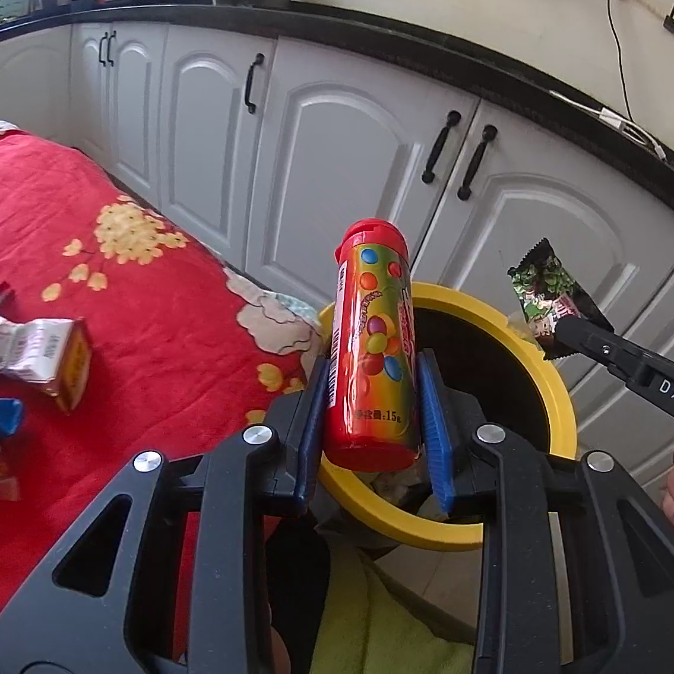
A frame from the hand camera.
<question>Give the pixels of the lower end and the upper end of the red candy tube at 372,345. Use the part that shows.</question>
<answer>372,471 and 373,218</answer>
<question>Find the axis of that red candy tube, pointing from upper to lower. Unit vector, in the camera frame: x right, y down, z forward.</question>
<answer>[-0.06, 0.86, -0.51]</answer>
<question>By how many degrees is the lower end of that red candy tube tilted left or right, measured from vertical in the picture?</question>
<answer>0 deg</answer>
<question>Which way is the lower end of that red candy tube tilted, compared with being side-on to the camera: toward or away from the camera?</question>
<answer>toward the camera</answer>
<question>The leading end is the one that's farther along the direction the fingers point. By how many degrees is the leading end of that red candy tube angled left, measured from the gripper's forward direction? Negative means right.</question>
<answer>-1</answer>
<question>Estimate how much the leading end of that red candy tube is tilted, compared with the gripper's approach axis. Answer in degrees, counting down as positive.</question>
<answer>-35</answer>
